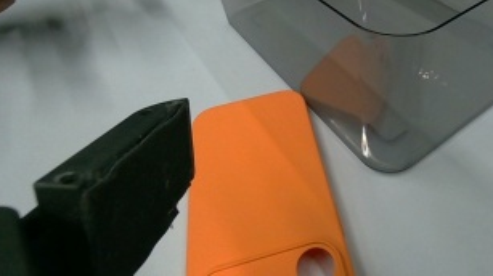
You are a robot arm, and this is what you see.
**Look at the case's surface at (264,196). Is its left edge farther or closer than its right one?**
Farther

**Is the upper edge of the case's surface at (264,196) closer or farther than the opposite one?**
Farther

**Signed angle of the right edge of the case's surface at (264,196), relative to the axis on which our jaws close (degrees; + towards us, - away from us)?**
6

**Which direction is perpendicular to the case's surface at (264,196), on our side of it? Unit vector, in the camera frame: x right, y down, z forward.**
(-0.26, -0.61, -0.75)

